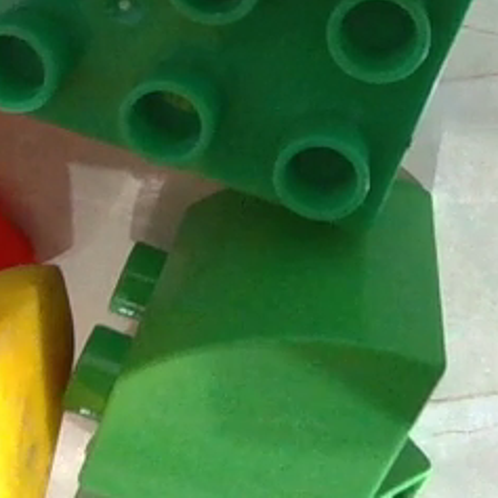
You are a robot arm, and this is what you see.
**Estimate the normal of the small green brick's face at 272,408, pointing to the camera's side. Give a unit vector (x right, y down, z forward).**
x=-0.14, y=0.65, z=-0.75

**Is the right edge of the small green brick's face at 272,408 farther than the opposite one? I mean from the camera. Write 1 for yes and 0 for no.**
0

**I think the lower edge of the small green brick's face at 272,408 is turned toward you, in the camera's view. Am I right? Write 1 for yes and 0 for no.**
0

